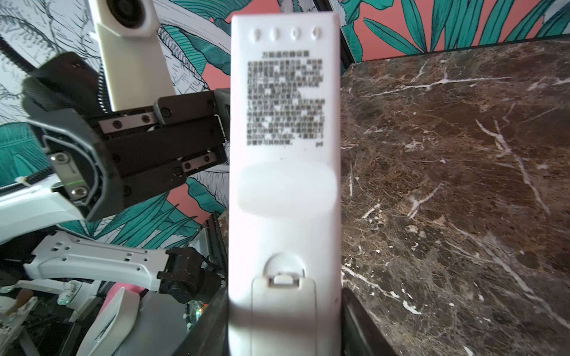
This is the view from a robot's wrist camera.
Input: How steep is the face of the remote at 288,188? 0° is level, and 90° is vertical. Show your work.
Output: Normal (right, down, forward): [-0.02, -0.04, -1.00]
Up: [-0.60, -0.58, -0.56]
Result: 54 degrees
